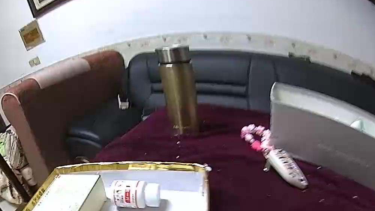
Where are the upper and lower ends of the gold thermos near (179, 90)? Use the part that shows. (172, 46) and (184, 135)
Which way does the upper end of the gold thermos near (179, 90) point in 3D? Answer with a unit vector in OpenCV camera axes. x=-0.05, y=-0.96, z=-0.28
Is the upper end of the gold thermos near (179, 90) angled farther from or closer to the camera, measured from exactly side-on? Closer to the camera.
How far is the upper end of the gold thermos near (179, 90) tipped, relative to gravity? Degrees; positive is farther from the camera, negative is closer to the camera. 1
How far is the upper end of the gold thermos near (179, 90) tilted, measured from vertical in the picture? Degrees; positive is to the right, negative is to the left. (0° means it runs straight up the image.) -7
